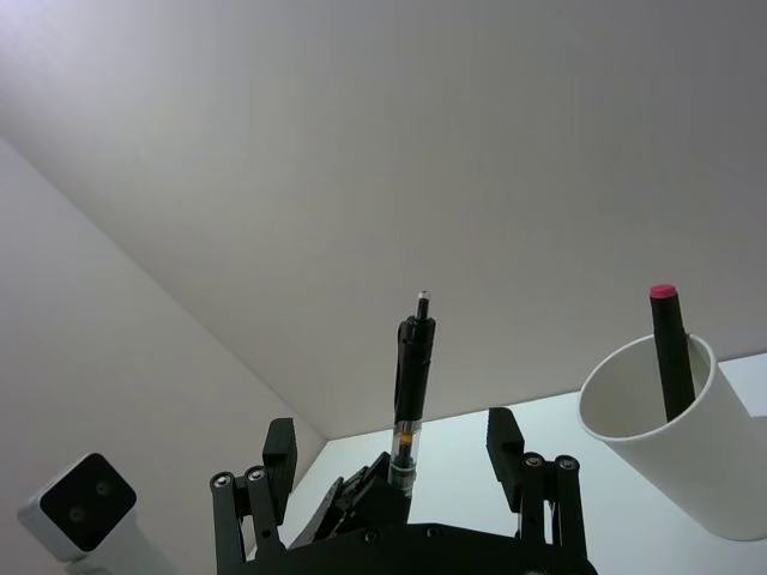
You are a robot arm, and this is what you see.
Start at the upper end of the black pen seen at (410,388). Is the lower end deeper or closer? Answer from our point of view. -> deeper
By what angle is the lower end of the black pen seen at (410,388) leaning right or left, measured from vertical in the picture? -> left by 7°
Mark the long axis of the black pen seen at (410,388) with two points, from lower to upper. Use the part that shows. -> (398,493) and (421,291)
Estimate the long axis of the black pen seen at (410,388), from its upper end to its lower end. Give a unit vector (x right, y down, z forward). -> [-0.08, 0.95, 0.29]
